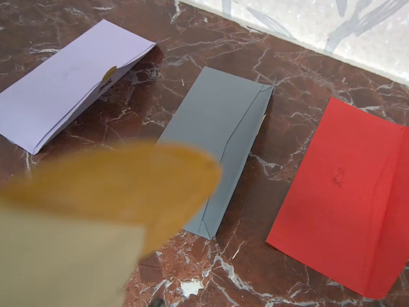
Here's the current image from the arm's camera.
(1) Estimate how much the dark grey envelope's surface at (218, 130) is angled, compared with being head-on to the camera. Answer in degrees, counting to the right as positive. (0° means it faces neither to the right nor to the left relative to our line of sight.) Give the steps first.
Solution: Normal (right, down, forward): x=-0.17, y=-0.53, z=-0.83
Result: -8
